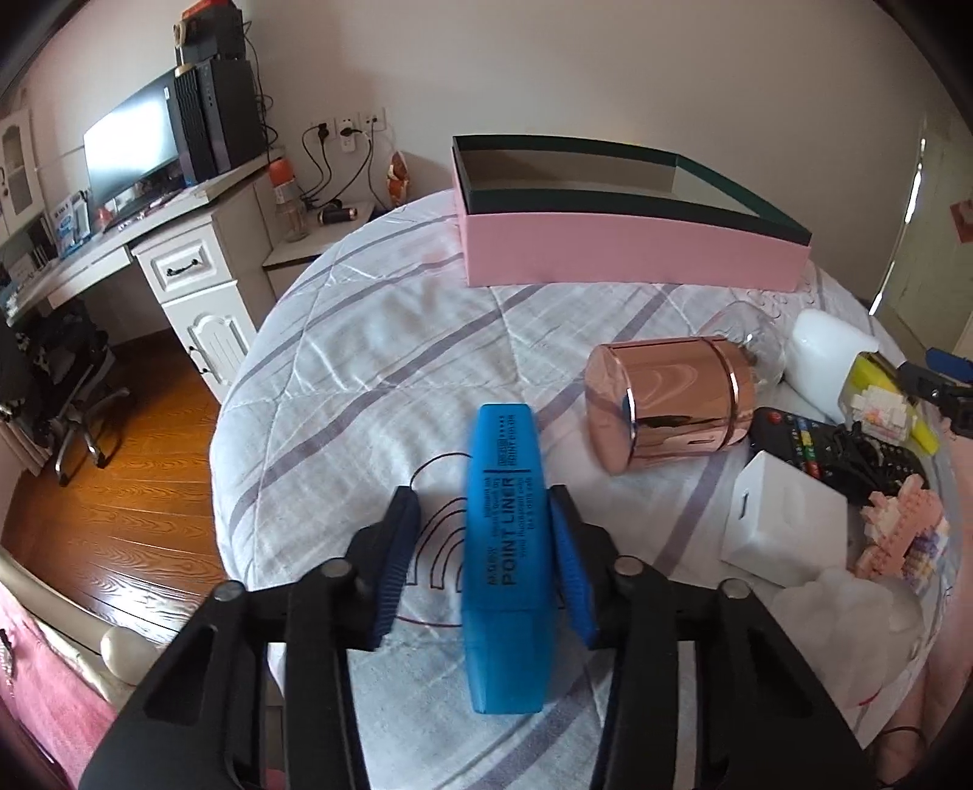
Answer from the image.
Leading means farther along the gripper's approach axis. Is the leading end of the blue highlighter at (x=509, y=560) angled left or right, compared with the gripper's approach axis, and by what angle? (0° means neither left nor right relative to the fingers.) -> Right by 1°.
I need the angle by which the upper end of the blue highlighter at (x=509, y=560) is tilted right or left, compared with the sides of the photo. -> Left by 2°.
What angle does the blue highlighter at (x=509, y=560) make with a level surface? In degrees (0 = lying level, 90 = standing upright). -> 3°.
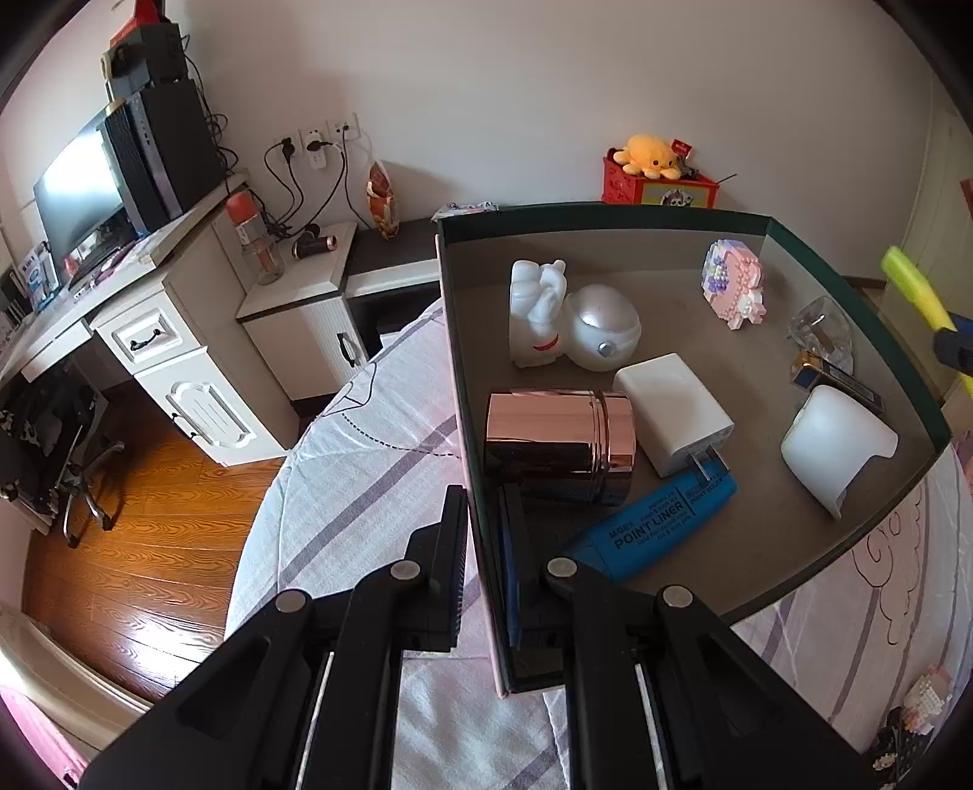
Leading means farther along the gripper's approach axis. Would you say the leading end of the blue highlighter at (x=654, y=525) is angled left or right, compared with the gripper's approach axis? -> Right.
